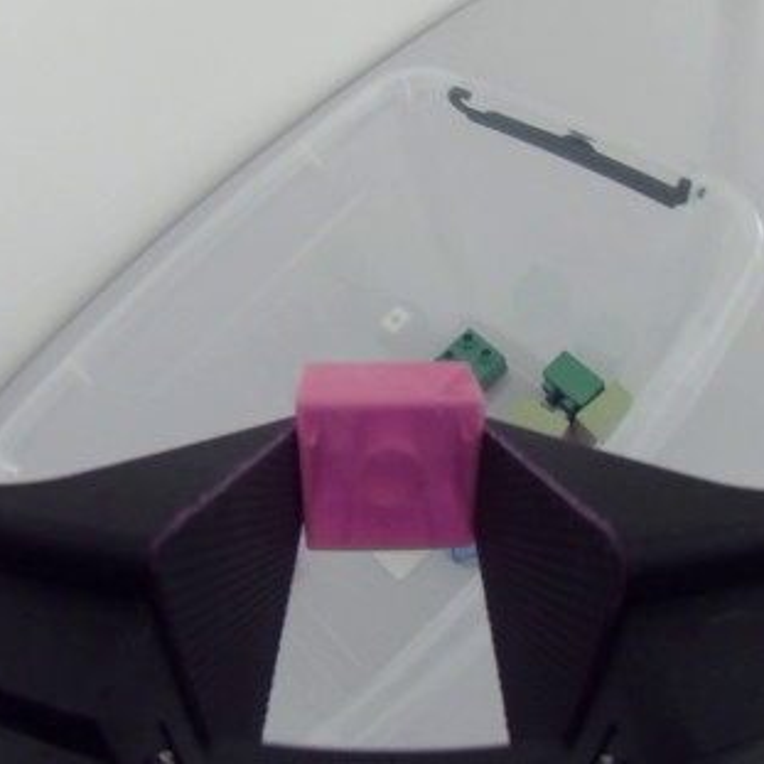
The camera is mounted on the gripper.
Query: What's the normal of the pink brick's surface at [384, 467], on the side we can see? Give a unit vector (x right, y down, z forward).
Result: x=0.00, y=0.28, z=-0.96
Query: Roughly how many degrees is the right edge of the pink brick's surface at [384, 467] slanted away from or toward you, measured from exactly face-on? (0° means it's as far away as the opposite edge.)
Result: 0 degrees
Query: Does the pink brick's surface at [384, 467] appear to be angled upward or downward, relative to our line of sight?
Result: down
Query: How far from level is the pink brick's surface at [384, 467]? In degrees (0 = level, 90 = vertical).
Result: 45 degrees
